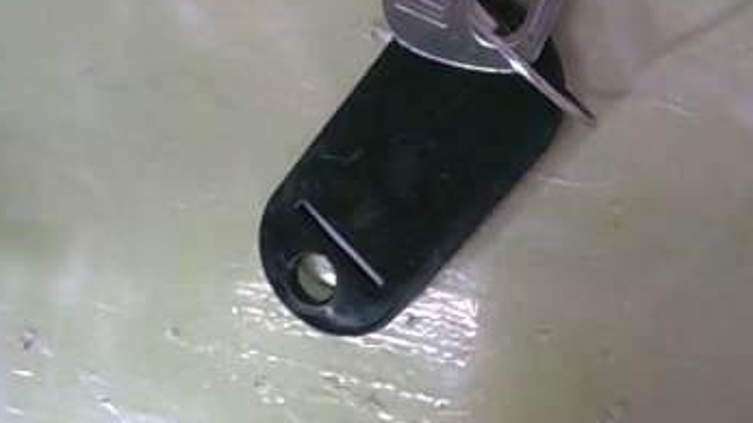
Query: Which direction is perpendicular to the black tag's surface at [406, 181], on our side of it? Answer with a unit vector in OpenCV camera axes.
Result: [-0.47, 0.20, -0.86]
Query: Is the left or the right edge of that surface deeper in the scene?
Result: Left.
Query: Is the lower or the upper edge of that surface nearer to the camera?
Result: Upper.
